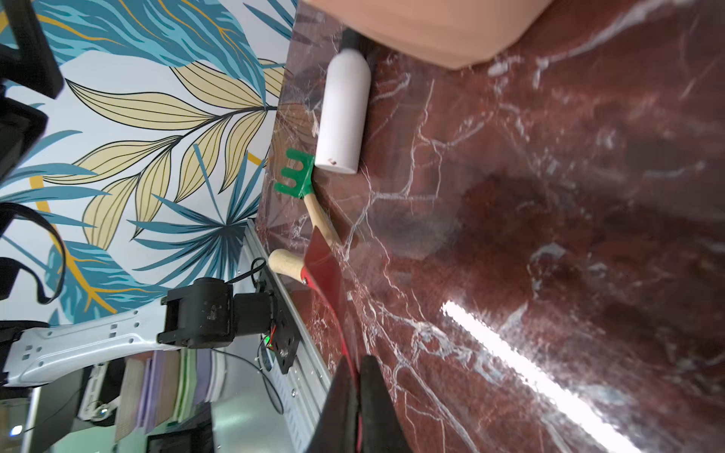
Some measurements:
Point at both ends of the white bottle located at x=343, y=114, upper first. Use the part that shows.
x=354, y=48 and x=334, y=172
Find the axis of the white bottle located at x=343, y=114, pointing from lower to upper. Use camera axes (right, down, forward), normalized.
(0.18, -0.98, -0.05)
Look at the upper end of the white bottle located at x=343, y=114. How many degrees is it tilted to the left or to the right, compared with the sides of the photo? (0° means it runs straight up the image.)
9 deg to the right
